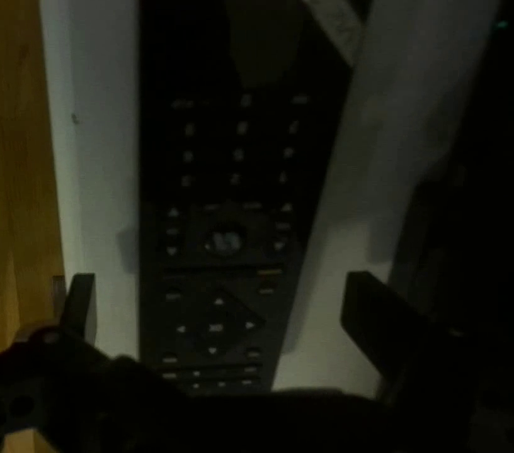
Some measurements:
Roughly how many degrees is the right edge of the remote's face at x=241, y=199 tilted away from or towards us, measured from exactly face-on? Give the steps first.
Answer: Normal (right, down, forward): [0.26, 0.51, -0.82]
Result: 15° away.
